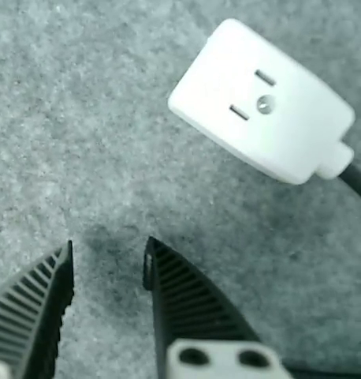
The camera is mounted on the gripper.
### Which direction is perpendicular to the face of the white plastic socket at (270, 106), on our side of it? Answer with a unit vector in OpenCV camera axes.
[0.14, 0.13, -0.98]

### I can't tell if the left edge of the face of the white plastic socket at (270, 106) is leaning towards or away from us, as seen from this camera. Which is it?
Towards us.

